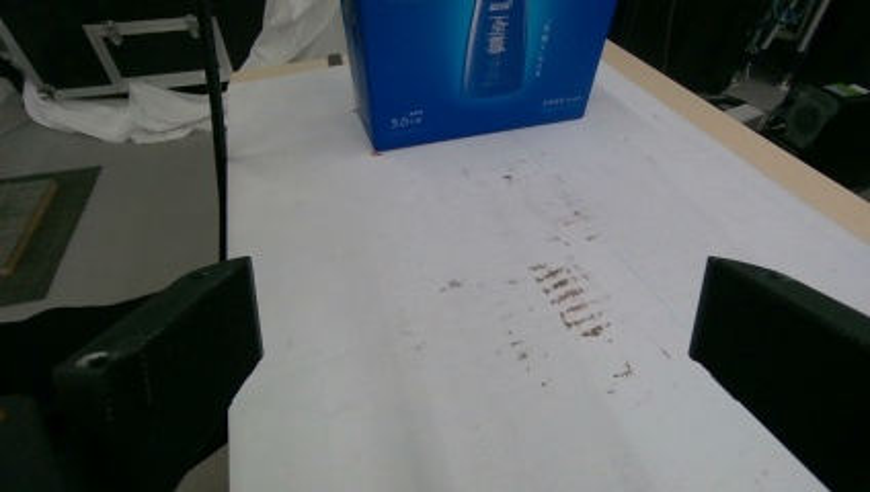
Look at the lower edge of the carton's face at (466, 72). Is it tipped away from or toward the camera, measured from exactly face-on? away from the camera
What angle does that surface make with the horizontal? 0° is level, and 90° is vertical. 89°
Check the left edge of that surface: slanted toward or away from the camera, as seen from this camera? toward the camera
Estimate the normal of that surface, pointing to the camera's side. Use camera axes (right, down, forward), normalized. (0.28, 0.67, -0.69)
